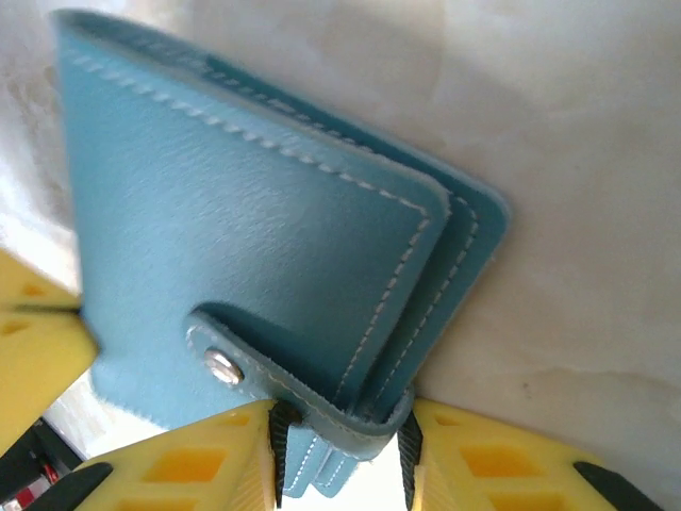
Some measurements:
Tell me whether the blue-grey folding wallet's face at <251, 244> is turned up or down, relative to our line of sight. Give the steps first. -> Normal (right, down, forward): [-0.35, 0.46, -0.82]
Result: Down.
